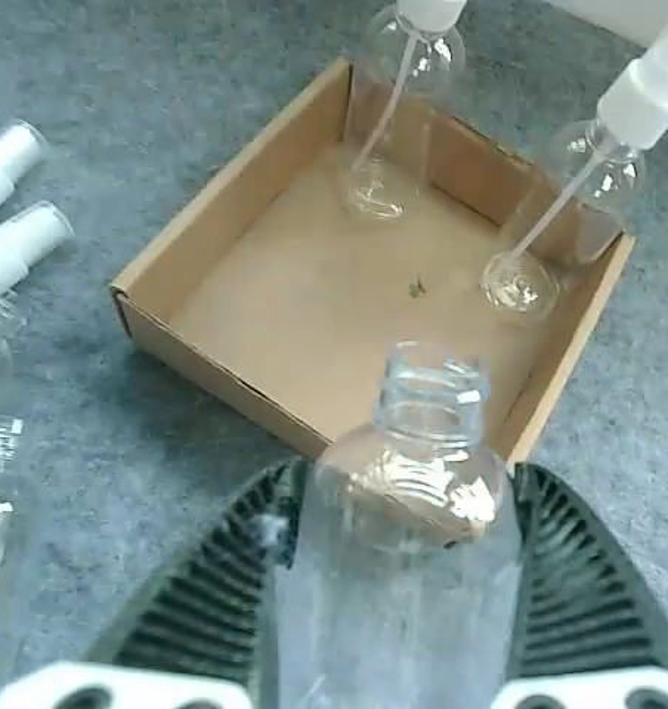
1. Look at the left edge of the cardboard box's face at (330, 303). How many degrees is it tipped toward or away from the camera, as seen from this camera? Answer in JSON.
{"direction": "toward", "degrees": 7}
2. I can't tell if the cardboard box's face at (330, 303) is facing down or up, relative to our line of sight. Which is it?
Up
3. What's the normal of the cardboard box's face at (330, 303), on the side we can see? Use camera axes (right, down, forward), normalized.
(0.11, -0.39, -0.92)
